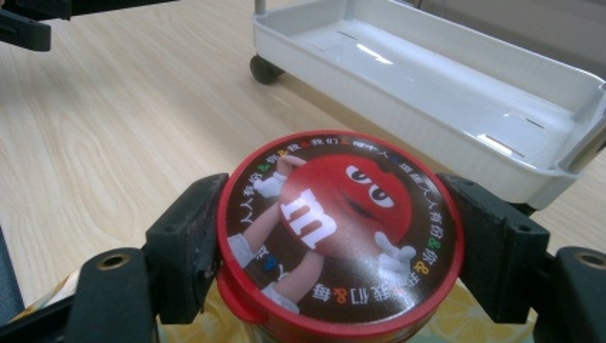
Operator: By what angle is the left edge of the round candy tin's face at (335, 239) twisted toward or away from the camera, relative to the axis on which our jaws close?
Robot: toward by 2 degrees
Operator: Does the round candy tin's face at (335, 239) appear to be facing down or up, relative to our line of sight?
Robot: up
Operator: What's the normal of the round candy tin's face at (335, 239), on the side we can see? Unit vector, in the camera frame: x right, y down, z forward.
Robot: x=0.05, y=-0.65, z=-0.76
